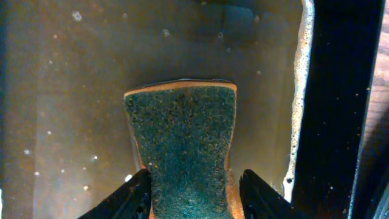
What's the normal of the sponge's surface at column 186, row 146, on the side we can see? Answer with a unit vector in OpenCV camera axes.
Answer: (0.05, 0.06, -1.00)
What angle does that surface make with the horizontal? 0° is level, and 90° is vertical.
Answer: 2°
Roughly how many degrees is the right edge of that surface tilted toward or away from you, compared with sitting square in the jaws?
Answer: 3° away from me
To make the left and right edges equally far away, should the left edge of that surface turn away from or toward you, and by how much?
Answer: turn it 1° away from me
